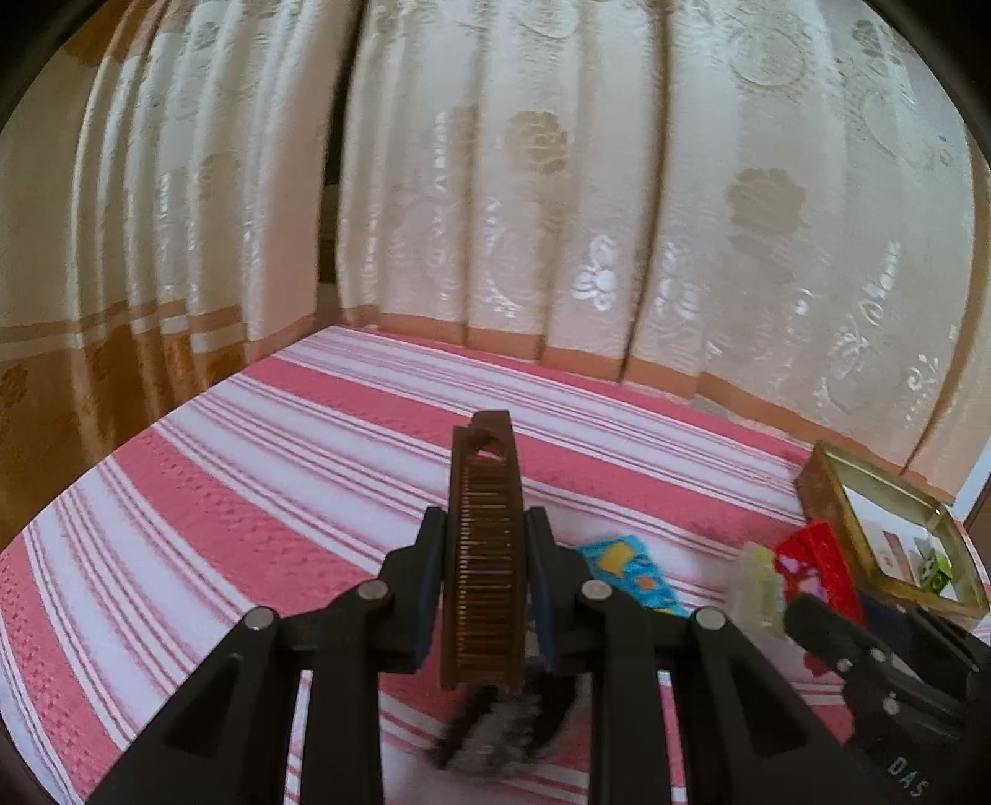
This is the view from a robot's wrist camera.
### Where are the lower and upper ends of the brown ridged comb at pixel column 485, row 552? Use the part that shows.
column 483, row 692 and column 487, row 411

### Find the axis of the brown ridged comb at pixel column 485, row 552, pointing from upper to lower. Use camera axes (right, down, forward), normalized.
(0.00, 0.74, -0.67)

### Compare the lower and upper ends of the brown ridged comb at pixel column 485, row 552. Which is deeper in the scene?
Upper.

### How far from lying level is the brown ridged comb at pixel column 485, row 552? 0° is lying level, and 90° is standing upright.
19°.

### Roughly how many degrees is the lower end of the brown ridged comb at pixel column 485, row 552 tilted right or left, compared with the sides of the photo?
1° left.

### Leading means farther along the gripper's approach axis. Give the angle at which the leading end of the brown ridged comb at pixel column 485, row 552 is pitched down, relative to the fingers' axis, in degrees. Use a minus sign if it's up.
-36

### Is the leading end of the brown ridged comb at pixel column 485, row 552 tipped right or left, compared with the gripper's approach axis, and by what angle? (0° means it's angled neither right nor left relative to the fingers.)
1° right.

